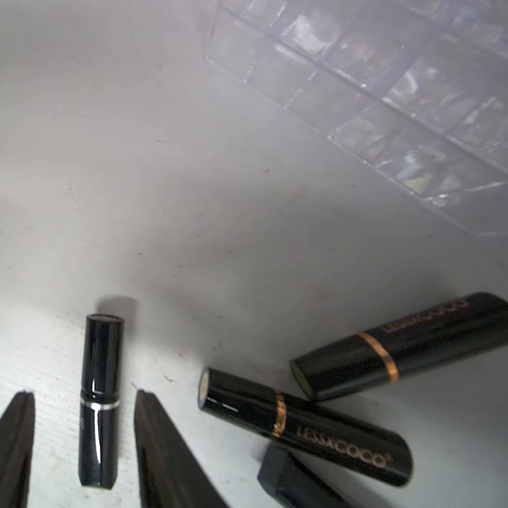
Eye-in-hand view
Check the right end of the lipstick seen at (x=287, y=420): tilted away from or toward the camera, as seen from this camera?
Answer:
Away
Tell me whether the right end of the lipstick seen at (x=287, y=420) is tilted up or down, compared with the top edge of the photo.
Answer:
Down
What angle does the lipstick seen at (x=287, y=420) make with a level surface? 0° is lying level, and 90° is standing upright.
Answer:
2°
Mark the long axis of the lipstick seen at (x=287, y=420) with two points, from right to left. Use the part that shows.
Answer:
(x=412, y=465) and (x=198, y=388)
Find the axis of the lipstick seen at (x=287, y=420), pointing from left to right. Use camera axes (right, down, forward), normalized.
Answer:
x=0.94, y=0.23, z=0.24
